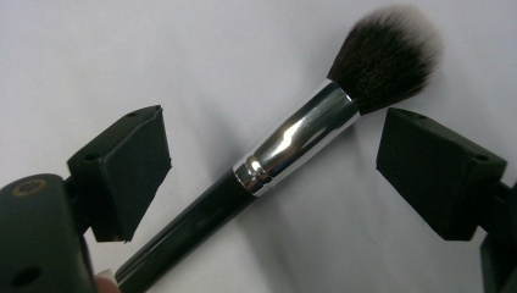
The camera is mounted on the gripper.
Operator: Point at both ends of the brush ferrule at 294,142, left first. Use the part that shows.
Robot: 243,185 and 348,97
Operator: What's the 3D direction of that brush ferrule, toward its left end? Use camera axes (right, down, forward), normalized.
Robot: x=-0.74, y=0.64, z=0.19
